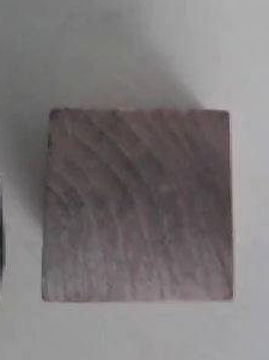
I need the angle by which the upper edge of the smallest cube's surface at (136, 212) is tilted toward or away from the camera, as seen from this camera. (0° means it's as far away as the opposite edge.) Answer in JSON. {"direction": "toward", "degrees": 8}
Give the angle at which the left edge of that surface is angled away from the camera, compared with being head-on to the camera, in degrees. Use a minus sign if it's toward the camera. 1
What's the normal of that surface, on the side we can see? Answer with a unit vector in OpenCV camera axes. (-0.02, 0.08, -1.00)
